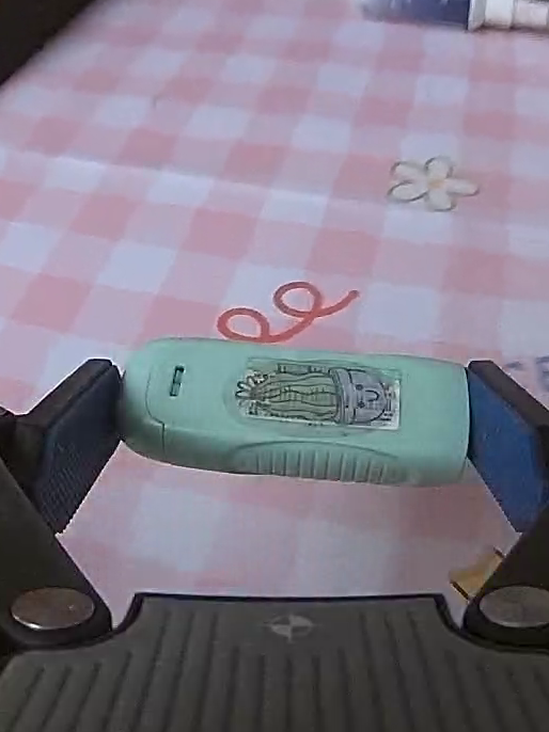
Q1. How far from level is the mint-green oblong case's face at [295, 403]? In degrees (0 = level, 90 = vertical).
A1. 9 deg

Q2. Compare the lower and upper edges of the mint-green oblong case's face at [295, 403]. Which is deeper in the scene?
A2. upper

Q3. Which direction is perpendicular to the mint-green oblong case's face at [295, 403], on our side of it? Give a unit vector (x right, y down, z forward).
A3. x=0.01, y=-0.50, z=-0.87

